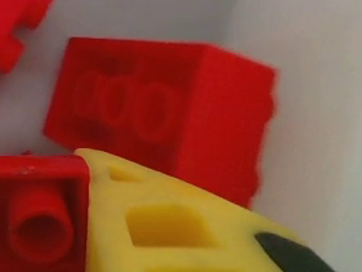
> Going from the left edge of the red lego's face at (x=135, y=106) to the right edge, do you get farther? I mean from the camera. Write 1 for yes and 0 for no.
0
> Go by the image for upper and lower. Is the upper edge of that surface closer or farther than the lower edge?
Farther
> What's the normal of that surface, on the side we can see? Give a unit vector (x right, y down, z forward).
[-0.78, -0.14, -0.61]
